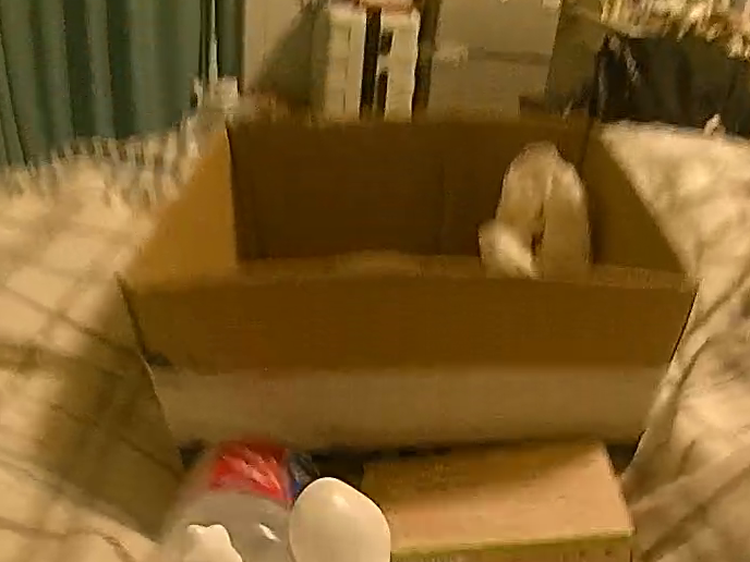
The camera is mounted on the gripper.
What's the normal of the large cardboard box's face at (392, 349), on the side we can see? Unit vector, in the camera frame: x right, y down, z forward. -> [0.02, 0.48, -0.88]
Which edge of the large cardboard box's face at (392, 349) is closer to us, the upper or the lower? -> upper
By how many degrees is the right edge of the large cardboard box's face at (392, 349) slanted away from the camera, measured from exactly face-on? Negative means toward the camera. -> 3
